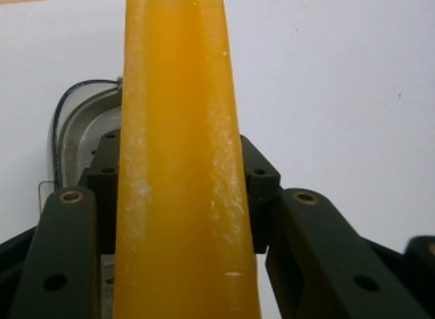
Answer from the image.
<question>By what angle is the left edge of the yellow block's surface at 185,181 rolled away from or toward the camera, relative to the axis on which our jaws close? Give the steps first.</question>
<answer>Normal (right, down, forward): x=0.20, y=-0.30, z=-0.93
Line between the fingertips: x=0.98, y=0.00, z=0.22
Result: 0 degrees.</answer>
